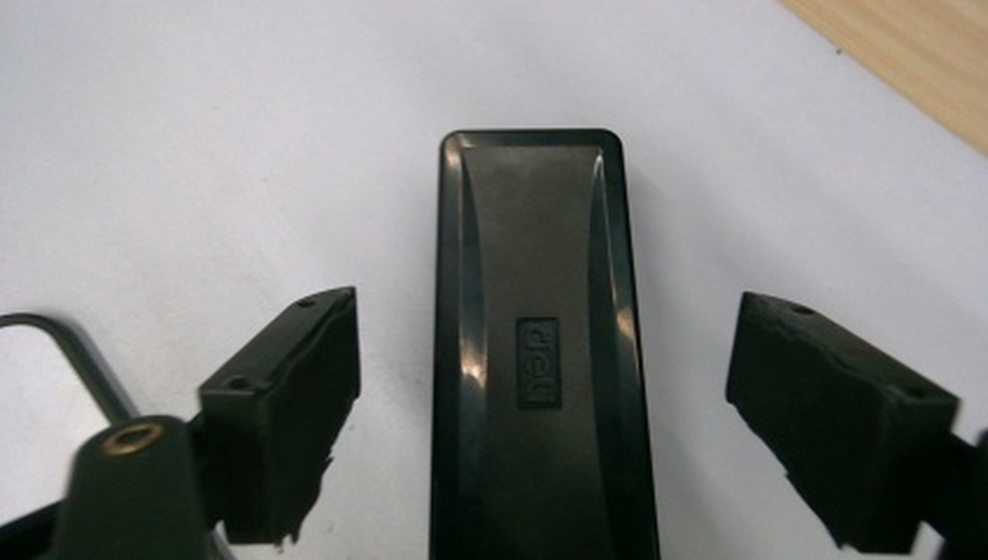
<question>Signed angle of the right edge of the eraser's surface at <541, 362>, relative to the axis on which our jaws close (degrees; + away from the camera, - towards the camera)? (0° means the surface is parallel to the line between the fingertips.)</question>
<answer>-1</answer>
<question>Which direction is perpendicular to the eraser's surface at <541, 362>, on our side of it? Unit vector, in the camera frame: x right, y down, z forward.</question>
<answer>x=-0.01, y=-0.29, z=-0.96</answer>
